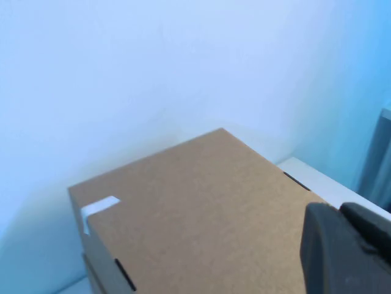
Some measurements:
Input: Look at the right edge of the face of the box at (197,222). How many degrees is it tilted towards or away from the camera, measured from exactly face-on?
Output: Towards by 1 degree
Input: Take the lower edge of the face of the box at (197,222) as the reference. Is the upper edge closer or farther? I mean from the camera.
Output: Farther
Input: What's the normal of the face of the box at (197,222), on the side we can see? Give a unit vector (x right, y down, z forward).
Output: [-0.01, -0.81, -0.59]
